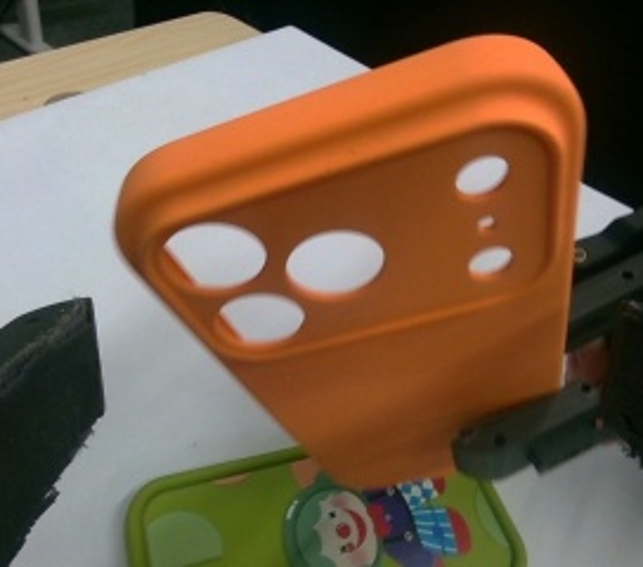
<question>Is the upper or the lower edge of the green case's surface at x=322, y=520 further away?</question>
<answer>Upper.</answer>
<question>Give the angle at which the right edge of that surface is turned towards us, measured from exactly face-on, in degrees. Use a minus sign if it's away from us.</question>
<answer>-15</answer>
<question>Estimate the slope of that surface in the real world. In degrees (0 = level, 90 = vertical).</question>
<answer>1°.</answer>
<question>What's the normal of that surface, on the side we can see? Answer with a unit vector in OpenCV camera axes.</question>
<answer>(0.25, -0.65, -0.72)</answer>
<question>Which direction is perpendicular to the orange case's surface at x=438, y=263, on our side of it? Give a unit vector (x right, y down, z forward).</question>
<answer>(0.10, 0.75, -0.65)</answer>
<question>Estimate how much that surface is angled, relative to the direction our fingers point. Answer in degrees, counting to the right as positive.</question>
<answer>6</answer>
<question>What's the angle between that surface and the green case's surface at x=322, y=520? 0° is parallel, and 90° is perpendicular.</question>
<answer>89°.</answer>
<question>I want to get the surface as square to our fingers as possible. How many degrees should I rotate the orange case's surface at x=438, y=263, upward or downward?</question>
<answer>Turn it up by 31°.</answer>
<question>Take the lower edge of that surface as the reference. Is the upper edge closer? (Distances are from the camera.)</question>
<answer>Yes.</answer>
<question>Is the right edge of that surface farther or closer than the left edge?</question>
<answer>Farther.</answer>
